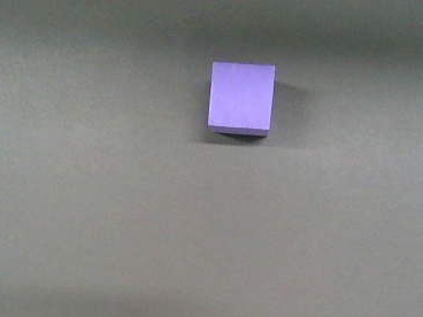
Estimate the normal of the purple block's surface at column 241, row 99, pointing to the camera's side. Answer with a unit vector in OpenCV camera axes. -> [-0.14, -0.02, -0.99]
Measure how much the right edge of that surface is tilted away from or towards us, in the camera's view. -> Towards us by 4°.
